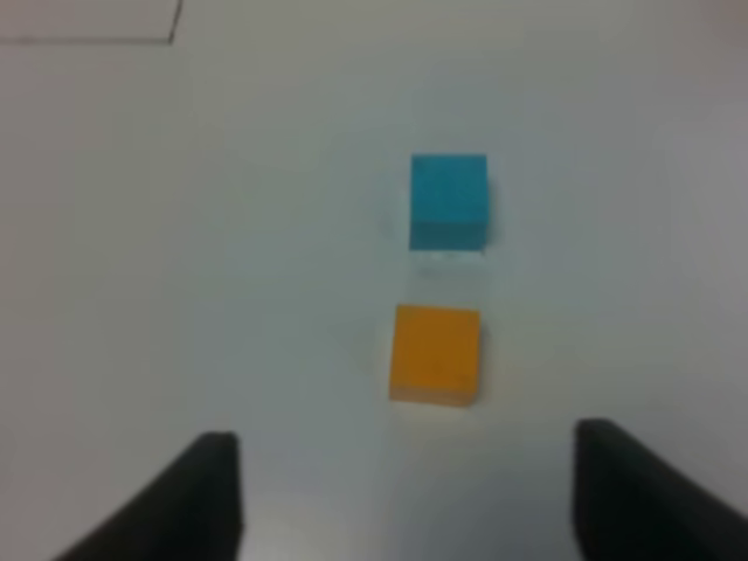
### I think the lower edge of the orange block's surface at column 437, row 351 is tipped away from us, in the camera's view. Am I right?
No.

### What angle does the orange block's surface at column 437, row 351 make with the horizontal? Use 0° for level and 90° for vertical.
4°.

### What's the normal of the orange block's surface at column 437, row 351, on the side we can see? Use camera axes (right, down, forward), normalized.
[-0.01, -0.35, -0.94]

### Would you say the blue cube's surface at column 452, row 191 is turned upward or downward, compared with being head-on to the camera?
Upward.

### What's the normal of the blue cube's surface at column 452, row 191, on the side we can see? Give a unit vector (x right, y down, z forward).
[0.01, -0.39, -0.92]

